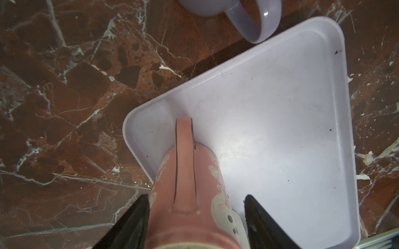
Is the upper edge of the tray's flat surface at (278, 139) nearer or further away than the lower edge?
Nearer.

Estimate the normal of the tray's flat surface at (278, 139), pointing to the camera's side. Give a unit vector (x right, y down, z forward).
[0.03, 0.34, -0.94]

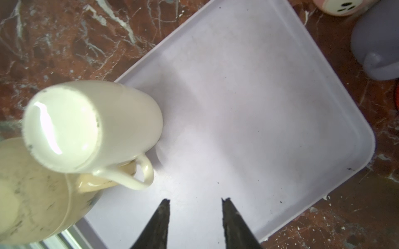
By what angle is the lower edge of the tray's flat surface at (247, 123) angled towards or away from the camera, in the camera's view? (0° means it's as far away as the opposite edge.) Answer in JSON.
{"direction": "away", "degrees": 3}

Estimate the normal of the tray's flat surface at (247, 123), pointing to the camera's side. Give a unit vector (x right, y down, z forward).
[0.01, 0.05, -1.00]

